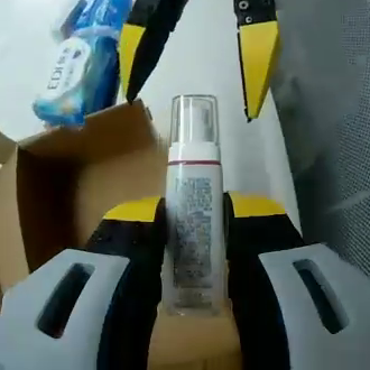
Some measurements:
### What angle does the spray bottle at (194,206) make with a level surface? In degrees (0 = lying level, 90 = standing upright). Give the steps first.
Ends: upper (194,94); lower (192,315)
Axis, lower to upper (right, down, forward): (0.02, -0.97, 0.24)
Up: (-0.08, -0.25, -0.96)
Result: 1 deg.

